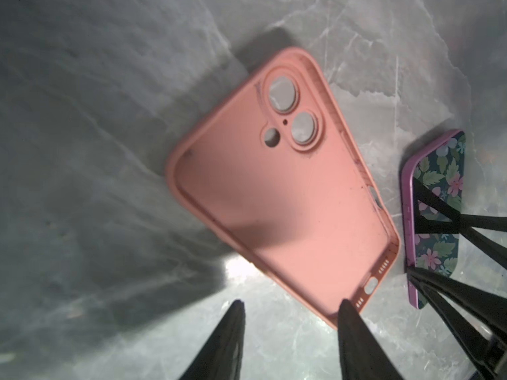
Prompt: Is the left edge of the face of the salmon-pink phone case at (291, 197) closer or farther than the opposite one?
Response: closer

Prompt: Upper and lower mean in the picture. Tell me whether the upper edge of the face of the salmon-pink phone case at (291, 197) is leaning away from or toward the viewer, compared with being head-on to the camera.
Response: toward

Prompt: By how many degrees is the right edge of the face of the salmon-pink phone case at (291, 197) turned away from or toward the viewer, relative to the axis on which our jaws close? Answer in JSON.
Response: {"direction": "away", "degrees": 31}

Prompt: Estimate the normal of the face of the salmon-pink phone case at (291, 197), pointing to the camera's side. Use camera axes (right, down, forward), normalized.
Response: (0.37, 0.25, -0.90)

